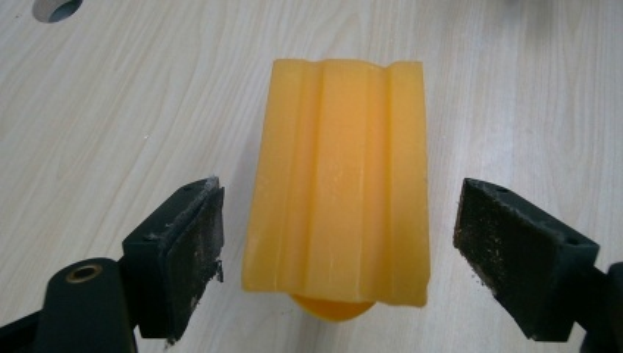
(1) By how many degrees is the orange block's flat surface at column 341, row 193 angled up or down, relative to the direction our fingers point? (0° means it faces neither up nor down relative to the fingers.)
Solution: Up by 37°
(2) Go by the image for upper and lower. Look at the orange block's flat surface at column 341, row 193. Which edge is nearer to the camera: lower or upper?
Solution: Lower
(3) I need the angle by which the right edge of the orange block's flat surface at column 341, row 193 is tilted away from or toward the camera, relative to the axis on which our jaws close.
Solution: Toward by 4°
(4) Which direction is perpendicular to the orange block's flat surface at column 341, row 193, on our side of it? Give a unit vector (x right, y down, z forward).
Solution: (-0.08, -0.33, -0.94)
